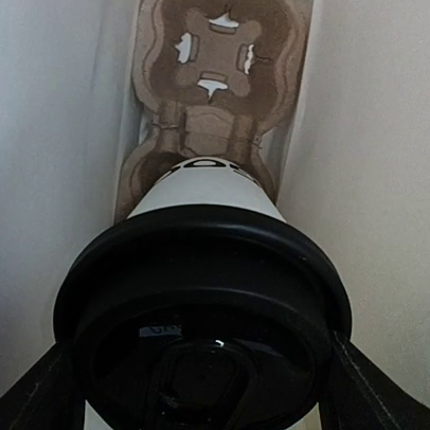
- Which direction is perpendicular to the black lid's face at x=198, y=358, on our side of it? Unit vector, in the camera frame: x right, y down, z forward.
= [0.03, 0.35, -0.94]
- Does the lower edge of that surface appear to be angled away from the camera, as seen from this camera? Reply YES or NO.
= YES
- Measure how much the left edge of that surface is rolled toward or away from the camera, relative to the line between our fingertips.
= away by 1 degree
